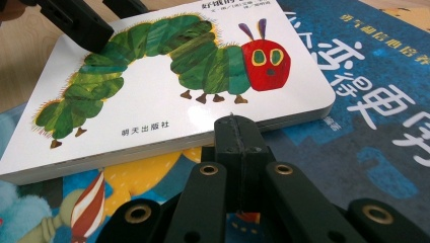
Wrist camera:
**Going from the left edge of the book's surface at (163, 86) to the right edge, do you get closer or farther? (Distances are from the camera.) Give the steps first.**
Normal (right, down, forward): (-0.17, -0.54, -0.82)
Result: closer

